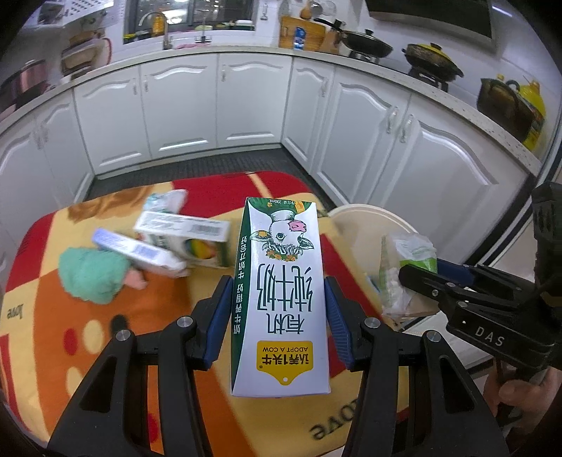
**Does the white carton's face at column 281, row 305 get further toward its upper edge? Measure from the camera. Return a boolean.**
true

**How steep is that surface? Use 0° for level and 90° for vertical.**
10°

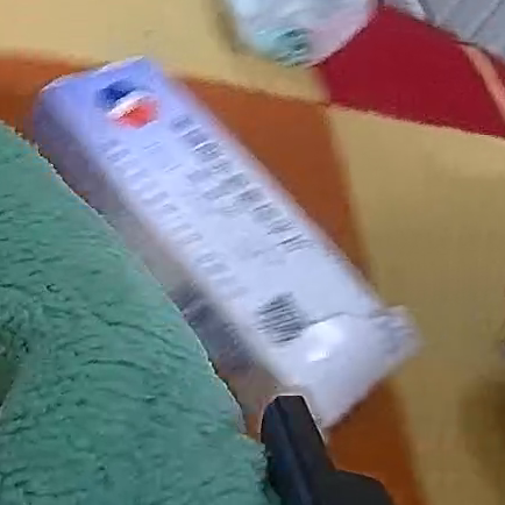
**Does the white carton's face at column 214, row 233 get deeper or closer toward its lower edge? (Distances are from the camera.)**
closer

